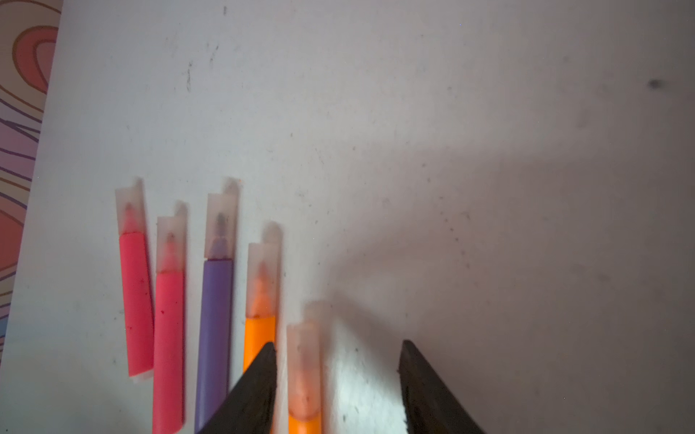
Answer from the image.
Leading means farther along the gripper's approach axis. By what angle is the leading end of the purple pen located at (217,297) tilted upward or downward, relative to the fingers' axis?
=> 59° up
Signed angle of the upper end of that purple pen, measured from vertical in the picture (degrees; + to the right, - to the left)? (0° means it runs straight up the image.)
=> 3
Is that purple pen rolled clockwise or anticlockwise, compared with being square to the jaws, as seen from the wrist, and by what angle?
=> 1° clockwise
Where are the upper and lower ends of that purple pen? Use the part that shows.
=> (222,193) and (210,428)
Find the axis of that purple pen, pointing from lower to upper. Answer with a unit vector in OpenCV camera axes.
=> (0.01, -1.00, 0.08)
